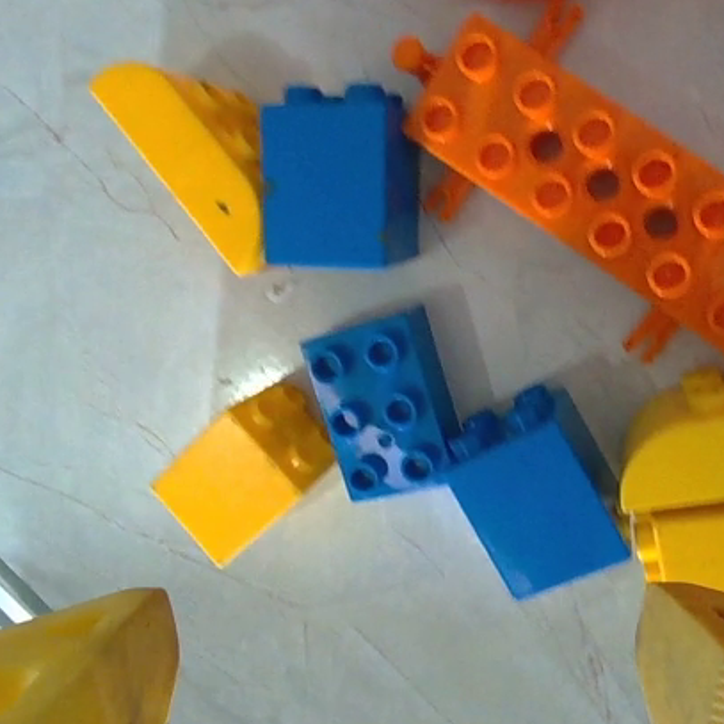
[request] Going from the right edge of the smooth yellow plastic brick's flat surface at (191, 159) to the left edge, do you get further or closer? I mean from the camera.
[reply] Further
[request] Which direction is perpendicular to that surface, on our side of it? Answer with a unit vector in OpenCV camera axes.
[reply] (-0.34, 0.21, -0.92)
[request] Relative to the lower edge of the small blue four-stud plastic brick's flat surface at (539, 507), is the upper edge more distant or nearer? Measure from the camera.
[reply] Nearer
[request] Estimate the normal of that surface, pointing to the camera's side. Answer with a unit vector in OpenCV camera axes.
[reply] (-0.33, 0.21, -0.92)
